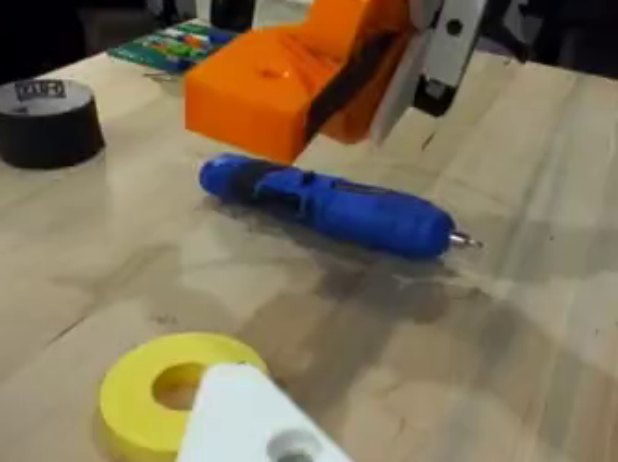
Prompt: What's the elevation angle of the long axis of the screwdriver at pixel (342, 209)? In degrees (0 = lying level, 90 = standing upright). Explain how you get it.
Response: Ends: right (478, 248); left (200, 168)
Axis, left to right (right, down, forward): x=0.88, y=0.26, z=-0.40
Up: x=0.04, y=-0.85, z=-0.53
Result: 1°.

